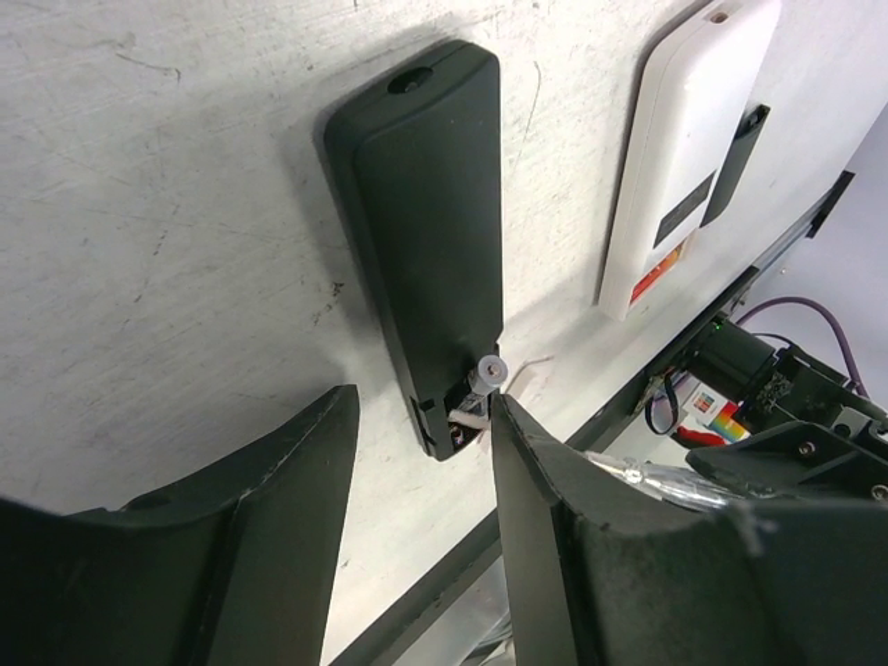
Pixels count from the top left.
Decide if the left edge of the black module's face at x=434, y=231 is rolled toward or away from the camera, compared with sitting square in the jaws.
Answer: toward
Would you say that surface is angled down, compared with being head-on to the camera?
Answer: yes
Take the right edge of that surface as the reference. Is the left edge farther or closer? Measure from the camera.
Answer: closer
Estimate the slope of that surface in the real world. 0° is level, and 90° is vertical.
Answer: 1°
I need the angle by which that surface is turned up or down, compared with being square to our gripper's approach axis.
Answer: 0°
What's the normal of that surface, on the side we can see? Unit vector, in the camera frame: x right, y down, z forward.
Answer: [0.67, 0.57, -0.48]
